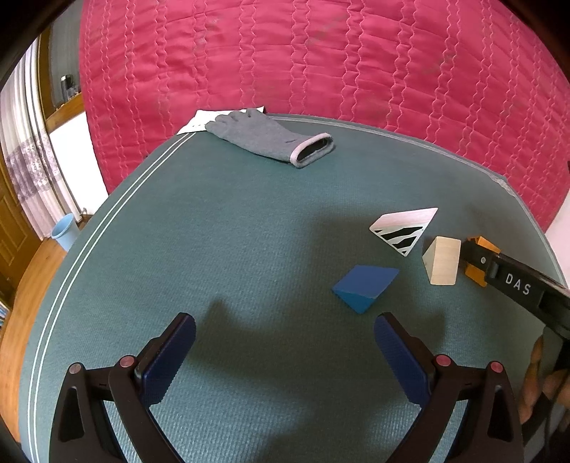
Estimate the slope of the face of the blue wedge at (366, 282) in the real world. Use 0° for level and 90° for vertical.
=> 40 degrees.
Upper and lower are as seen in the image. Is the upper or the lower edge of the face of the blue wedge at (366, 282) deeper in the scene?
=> Upper.
